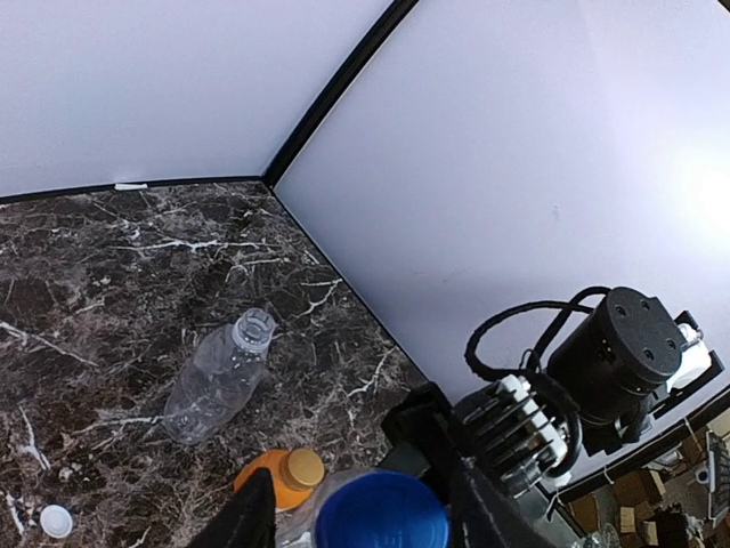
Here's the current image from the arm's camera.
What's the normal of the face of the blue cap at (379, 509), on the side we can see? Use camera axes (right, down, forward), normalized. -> [0.15, -0.67, -0.72]
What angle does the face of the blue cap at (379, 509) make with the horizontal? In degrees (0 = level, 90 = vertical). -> 30°.
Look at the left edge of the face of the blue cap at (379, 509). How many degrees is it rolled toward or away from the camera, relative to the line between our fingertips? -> Toward by 9°.
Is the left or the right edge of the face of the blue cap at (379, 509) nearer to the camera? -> Left.
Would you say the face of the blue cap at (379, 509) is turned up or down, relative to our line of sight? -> Up.
